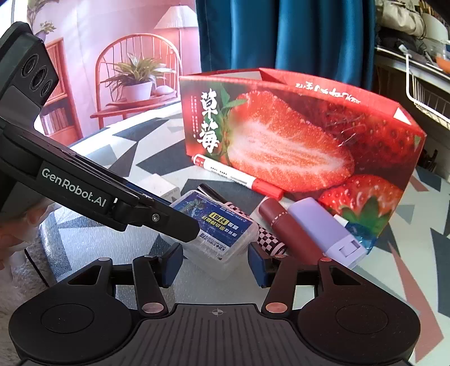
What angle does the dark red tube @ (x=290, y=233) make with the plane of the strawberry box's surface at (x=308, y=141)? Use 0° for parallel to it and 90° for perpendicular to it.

27 deg

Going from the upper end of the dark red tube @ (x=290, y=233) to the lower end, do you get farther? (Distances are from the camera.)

no

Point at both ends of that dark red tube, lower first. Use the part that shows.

(x=316, y=264) and (x=263, y=201)

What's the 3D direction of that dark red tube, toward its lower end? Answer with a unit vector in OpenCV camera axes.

(0.41, 0.52, -0.75)

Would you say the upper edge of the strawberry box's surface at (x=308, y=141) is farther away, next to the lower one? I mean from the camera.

no

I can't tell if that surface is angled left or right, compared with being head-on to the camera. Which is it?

left

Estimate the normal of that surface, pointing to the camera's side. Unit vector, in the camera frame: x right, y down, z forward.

(-0.63, 0.44, -0.64)

